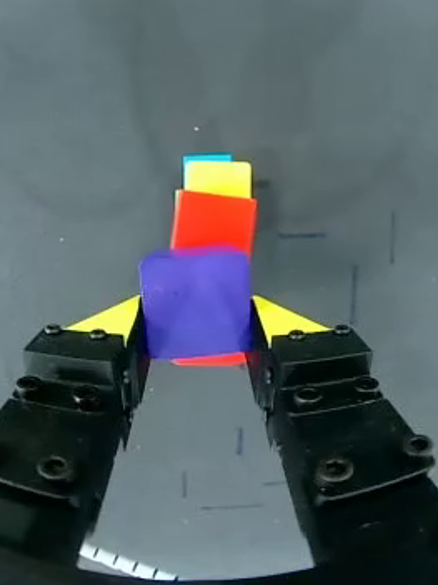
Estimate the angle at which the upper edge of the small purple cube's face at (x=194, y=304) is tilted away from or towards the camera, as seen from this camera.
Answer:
16 deg towards
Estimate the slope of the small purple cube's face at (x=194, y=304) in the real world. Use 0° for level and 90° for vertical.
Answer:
5 deg
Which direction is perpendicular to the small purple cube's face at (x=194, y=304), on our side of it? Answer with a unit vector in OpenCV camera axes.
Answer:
[0.10, 0.24, -0.96]
